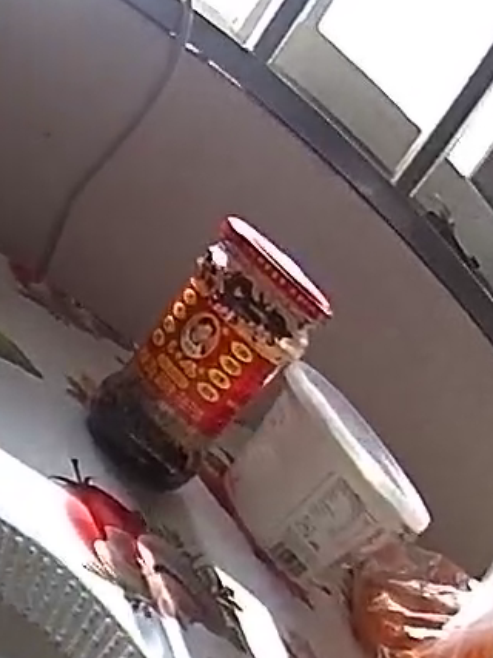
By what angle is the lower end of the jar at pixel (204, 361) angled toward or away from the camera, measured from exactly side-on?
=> away by 12 deg
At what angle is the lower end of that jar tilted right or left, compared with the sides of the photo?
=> left by 38 deg
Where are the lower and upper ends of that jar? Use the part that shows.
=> (118, 466) and (284, 254)
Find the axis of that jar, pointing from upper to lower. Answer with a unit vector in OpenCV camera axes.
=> (-0.65, 0.75, 0.15)
